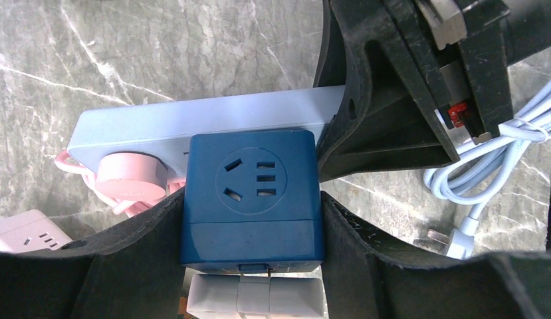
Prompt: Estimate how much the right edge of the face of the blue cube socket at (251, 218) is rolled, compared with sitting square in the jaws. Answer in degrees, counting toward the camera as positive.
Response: 3

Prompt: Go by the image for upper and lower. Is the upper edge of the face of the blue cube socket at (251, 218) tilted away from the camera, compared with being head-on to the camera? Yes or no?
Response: Yes

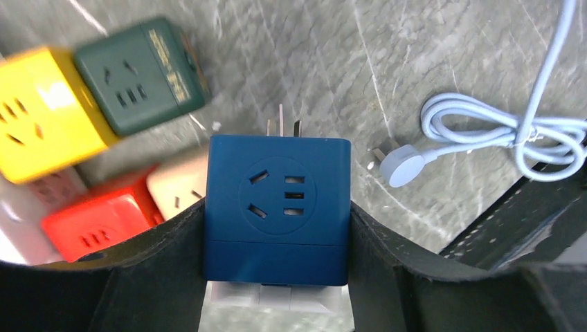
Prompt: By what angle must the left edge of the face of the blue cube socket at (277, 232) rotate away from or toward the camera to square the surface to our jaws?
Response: Turn it toward the camera by 1 deg

